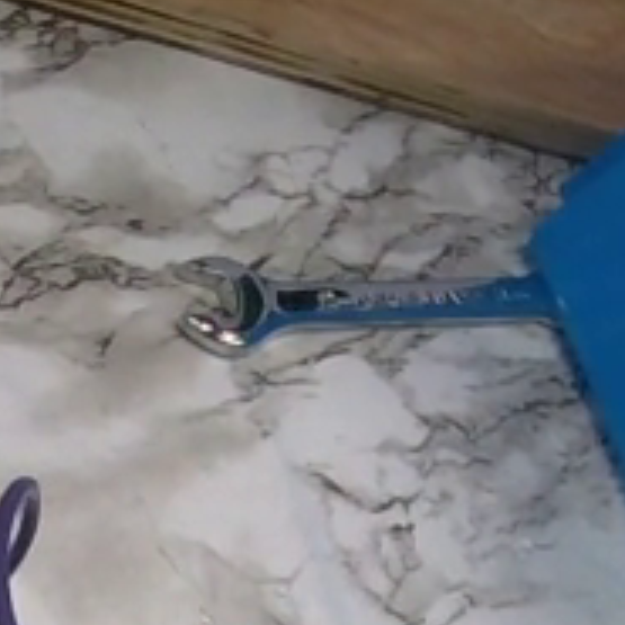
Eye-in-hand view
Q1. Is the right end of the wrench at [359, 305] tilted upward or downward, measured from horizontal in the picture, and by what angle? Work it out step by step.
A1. Ends: right [556, 299]; left [173, 310]
Result: up by 2°

